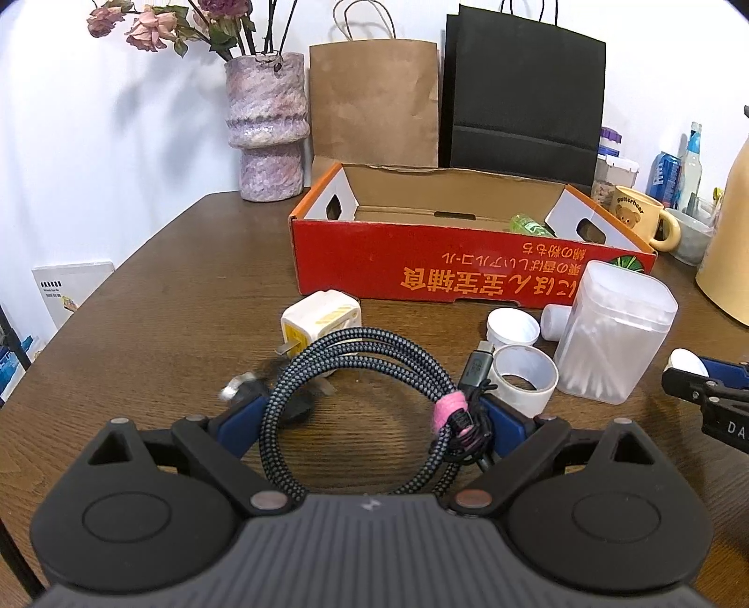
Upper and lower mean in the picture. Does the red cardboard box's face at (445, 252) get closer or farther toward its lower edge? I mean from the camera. Farther
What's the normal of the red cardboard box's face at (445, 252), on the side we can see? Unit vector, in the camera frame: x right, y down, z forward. (-0.07, 0.61, -0.79)
